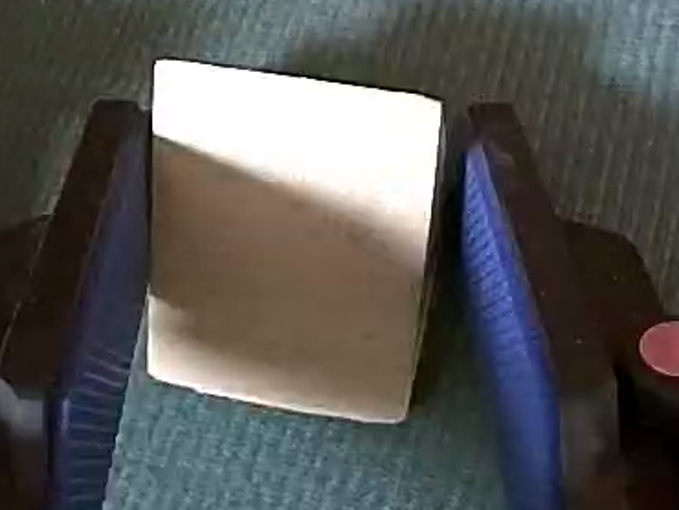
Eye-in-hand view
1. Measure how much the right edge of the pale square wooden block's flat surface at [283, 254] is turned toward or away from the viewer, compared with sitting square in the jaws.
15 deg toward
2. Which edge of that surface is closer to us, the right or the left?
Right
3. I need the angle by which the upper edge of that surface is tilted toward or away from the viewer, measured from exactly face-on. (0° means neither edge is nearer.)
27 deg toward
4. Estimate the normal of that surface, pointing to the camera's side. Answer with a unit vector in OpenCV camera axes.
x=-0.22, y=0.44, z=-0.87
